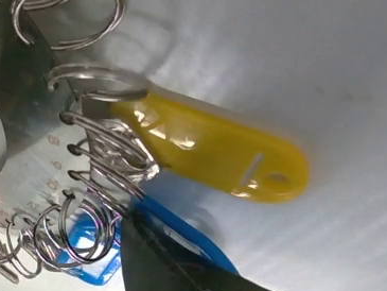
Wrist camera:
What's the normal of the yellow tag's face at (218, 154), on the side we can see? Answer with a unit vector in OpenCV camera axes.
(-0.23, 0.67, -0.71)

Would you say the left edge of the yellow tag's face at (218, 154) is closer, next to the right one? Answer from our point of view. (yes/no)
no

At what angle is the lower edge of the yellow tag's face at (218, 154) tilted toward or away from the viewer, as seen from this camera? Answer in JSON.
{"direction": "away", "degrees": 44}

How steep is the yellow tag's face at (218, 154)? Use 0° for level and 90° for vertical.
2°

